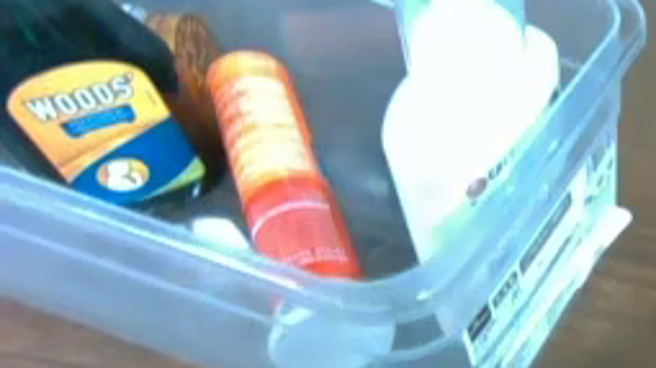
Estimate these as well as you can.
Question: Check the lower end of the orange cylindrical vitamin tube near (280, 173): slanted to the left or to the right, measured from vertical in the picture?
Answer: to the right

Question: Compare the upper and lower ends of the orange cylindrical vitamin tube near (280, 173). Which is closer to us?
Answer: the lower end

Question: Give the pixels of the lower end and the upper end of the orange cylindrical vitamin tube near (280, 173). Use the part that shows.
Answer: (322, 287) and (235, 52)

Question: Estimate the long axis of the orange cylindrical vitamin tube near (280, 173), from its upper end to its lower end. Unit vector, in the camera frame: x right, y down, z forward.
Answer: (0.22, 0.65, -0.73)

